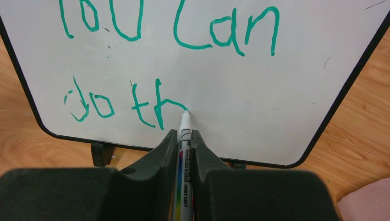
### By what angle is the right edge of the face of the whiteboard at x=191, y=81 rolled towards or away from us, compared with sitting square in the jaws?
towards us by 4 degrees

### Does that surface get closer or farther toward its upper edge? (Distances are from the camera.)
closer

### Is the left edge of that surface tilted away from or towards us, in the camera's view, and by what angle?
away from us by 5 degrees

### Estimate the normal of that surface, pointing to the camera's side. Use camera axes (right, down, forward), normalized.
[-0.06, 0.54, -0.84]

